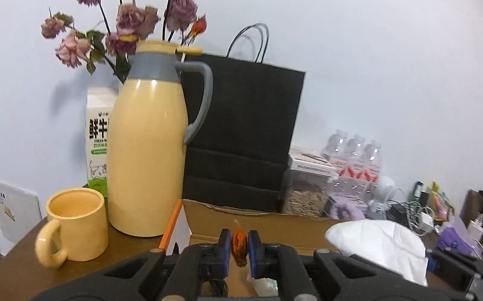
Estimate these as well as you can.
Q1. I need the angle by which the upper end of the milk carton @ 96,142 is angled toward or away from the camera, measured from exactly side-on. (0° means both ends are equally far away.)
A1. toward by 12°

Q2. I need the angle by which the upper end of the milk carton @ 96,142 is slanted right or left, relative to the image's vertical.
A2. right by 2°

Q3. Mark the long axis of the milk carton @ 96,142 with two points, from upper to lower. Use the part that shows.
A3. 101,86 and 97,199

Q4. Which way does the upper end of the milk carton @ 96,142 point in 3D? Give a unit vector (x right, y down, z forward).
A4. (0.17, -0.97, -0.18)

